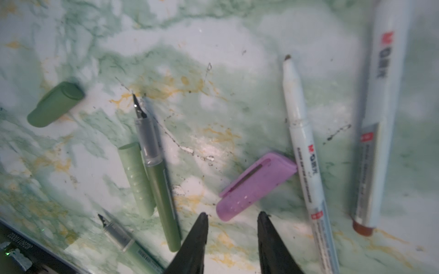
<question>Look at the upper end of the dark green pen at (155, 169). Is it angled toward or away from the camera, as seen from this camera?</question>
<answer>Toward.</answer>
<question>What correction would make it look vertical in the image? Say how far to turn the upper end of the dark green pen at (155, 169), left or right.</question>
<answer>Turn it right by 14°.</answer>
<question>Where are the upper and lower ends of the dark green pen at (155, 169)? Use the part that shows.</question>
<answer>(136, 93) and (176, 251)</answer>
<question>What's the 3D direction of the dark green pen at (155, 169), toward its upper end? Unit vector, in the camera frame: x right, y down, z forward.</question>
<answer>(-0.12, -0.95, -0.30)</answer>
